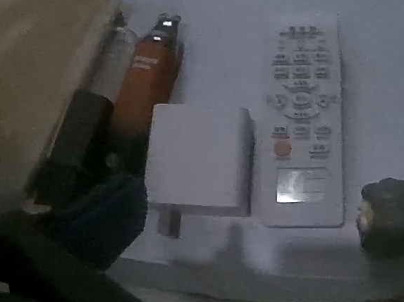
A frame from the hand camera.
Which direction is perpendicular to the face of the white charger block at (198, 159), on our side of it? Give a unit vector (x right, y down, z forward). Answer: [-0.20, -0.30, -0.93]
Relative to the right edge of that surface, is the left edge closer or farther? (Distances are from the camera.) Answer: Farther.
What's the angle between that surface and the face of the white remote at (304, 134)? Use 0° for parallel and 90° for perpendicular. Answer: 6°.
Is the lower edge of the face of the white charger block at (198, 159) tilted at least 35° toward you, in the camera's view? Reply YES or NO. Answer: NO
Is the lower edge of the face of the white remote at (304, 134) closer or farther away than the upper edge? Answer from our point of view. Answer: Closer.
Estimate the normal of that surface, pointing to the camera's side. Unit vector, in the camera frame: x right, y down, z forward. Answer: [-0.20, -0.19, -0.96]
